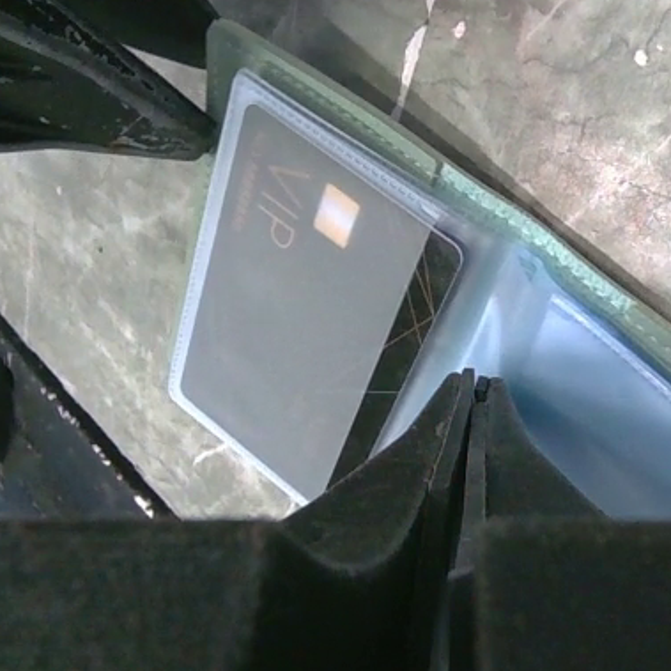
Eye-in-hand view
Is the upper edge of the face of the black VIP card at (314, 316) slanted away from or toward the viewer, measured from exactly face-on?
Toward the viewer

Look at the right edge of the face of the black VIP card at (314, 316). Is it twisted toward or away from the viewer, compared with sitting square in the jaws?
Toward the viewer

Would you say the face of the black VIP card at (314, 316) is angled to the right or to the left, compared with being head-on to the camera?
To the left

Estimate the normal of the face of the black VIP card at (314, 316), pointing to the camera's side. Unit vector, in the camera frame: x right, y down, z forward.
(-0.65, 0.33, -0.68)

